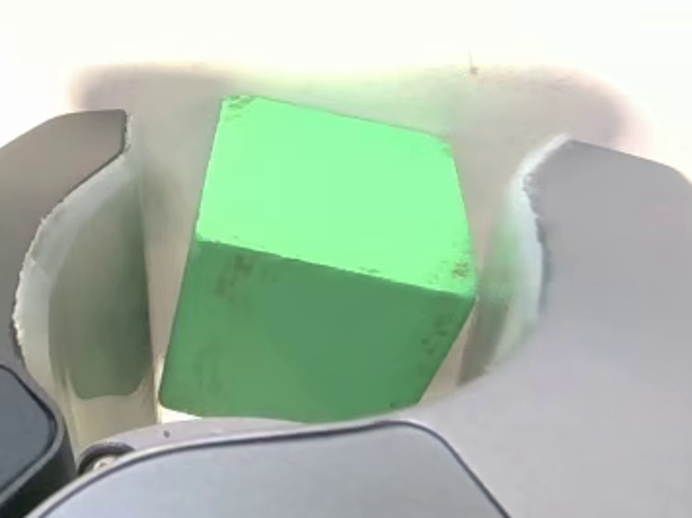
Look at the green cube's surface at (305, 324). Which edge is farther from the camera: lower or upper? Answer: lower
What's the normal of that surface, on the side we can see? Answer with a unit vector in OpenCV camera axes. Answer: x=0.01, y=0.58, z=-0.81
